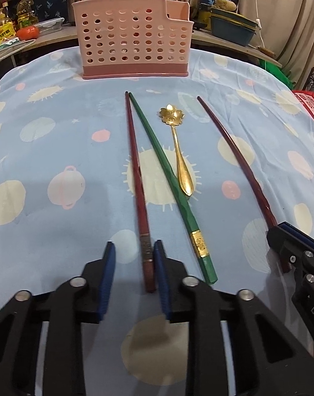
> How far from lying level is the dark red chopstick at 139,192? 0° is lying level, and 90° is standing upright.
1 degree
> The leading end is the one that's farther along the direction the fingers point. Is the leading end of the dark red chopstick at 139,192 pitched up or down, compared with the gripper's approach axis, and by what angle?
44 degrees up
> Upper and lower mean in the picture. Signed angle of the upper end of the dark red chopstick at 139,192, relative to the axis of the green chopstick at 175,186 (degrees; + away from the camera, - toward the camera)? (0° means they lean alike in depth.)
1
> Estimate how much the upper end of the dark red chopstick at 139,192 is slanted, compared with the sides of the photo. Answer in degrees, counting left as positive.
7
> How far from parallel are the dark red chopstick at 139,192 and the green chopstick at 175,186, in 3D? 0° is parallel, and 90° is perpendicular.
9 degrees
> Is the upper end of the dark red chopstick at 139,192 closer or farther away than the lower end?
Farther away
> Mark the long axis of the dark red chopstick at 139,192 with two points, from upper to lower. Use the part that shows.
126,91 and 151,292
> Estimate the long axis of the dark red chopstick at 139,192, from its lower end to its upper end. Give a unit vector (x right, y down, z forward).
[-0.15, -0.86, 0.49]
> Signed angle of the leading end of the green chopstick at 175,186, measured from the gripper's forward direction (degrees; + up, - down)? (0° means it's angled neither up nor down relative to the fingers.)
43
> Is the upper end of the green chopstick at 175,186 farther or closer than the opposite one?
Farther
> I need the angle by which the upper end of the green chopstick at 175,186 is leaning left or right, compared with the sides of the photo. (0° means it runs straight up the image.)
24 degrees left
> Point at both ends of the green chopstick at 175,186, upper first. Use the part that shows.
129,92 and 212,283
